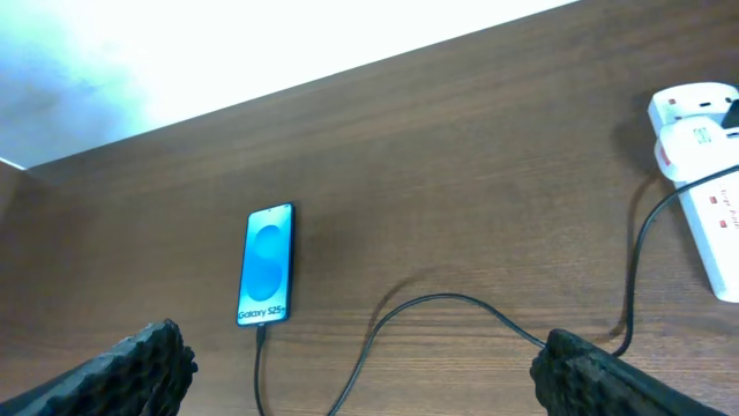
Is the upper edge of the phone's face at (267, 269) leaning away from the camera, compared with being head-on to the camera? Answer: yes
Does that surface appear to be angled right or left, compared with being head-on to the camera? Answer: left
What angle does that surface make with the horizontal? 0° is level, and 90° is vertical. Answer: 2°
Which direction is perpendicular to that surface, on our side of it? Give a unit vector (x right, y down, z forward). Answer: [-0.39, -0.42, -0.82]
